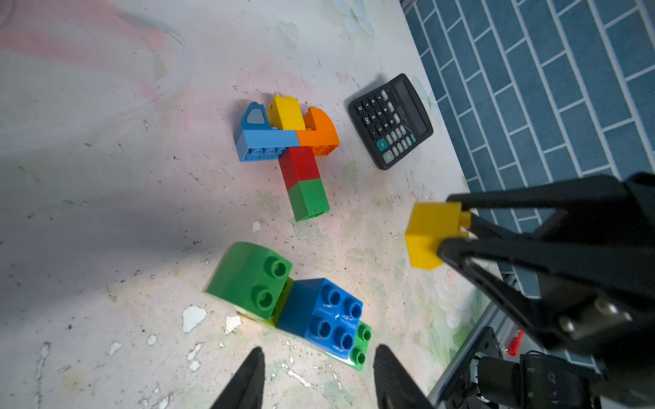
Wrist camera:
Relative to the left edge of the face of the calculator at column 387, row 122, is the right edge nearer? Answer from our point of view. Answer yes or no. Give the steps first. Normal (right, down, forward): x=0.46, y=-0.20, z=-0.87
Result: no
